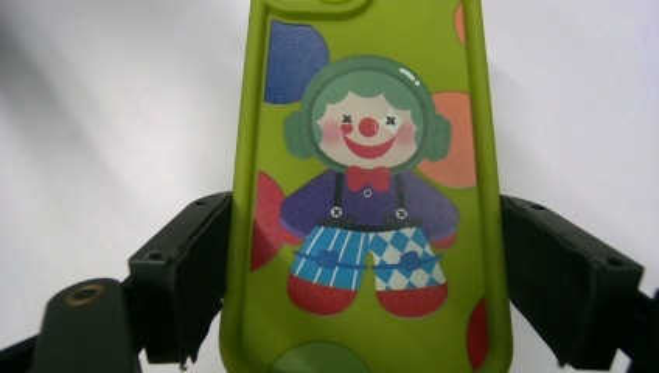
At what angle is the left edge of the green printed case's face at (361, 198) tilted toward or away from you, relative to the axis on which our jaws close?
0°
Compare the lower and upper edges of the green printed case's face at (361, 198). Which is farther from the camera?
upper
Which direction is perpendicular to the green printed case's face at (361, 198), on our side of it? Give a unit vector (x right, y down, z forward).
[0.00, -0.24, -0.97]
